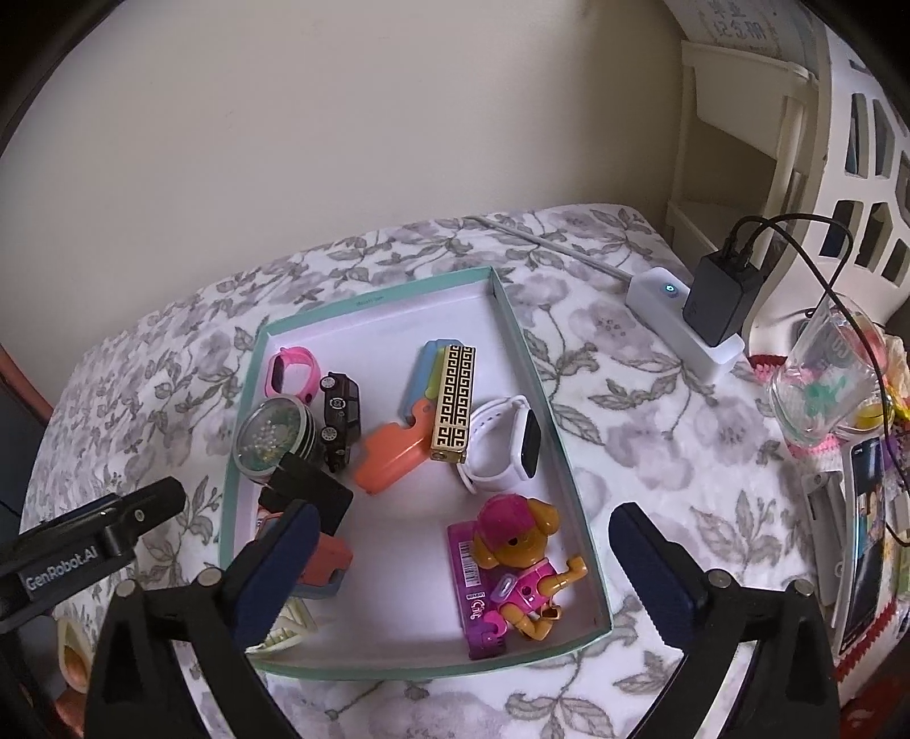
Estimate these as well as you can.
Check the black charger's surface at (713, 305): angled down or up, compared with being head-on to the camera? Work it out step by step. Normal (right, down, forward): [-0.88, 0.46, -0.12]
Result: Down
